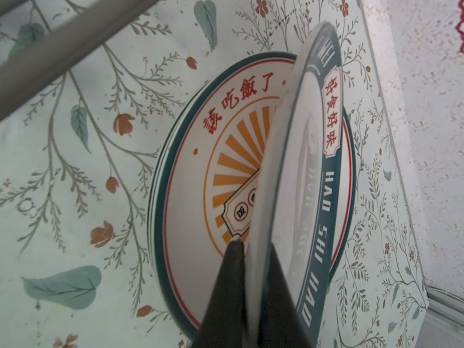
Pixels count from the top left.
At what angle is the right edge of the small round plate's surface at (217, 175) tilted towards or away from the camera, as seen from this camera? Away by 35 degrees
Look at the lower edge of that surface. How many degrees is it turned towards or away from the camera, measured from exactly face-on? Away by 13 degrees
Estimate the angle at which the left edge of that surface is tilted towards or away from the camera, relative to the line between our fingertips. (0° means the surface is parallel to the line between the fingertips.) Towards by 41 degrees
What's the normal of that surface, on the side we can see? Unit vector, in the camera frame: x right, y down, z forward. x=0.61, y=0.18, z=-0.77
